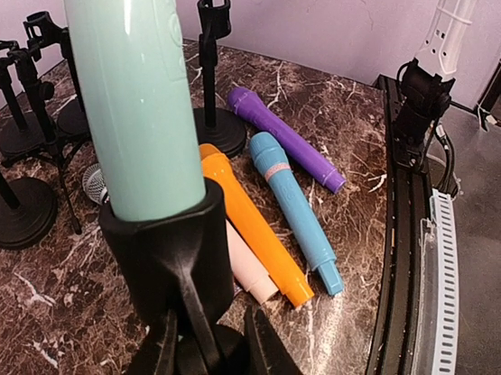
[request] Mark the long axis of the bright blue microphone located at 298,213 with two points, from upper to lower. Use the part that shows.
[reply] 256,134 and 337,293
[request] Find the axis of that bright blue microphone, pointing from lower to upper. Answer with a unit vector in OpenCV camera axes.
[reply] x=-0.37, y=-0.80, z=0.47
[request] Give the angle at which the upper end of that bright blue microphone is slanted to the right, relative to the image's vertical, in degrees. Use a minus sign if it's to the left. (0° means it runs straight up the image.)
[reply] -27
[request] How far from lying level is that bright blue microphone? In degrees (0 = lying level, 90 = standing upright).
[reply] 4°
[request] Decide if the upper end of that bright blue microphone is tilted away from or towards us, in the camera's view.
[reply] away
